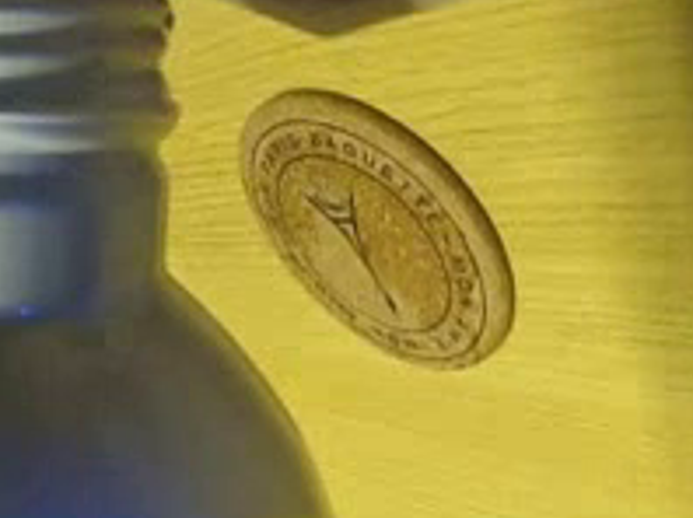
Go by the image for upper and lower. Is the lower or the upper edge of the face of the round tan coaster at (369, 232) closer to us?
The upper edge.

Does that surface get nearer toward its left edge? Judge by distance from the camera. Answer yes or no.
No.

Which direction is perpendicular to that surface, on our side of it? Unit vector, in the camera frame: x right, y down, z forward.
(-0.64, 0.57, -0.52)

